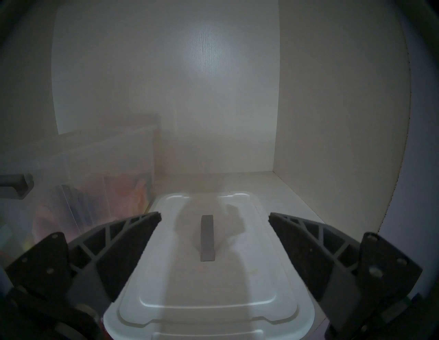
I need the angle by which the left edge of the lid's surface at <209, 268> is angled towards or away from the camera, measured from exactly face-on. away by 3 degrees
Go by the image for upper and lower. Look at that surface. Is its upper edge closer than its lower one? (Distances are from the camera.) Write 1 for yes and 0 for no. 0
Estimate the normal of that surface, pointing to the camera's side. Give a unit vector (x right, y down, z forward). (0.00, -0.94, -0.34)
